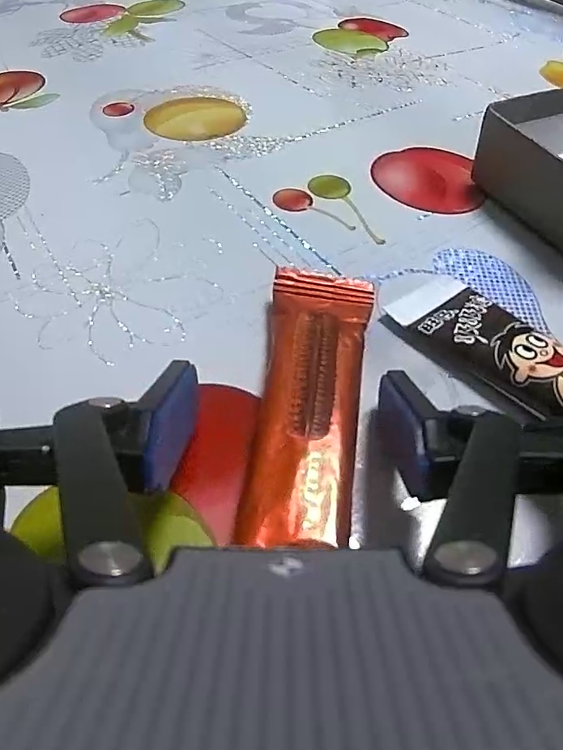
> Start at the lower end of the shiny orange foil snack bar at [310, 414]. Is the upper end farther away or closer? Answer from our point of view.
Farther away.
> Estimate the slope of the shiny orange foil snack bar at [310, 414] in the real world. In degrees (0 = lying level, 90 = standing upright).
0 deg.
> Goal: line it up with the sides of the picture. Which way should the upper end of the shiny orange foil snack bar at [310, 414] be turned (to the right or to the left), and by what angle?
Turn it left by 7 deg.
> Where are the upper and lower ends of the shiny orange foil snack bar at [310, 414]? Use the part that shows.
[327, 273] and [292, 553]
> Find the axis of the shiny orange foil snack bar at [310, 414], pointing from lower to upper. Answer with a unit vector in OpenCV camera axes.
x=0.13, y=-0.78, z=0.62
